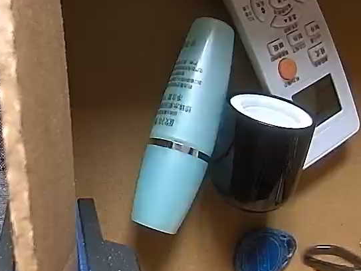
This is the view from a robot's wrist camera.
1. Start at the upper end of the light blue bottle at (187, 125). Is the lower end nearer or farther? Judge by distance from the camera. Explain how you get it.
Ends: lower (151, 230); upper (216, 18)
Axis, upper to lower (right, down, forward): [-0.30, 0.94, -0.15]
Result: Nearer.
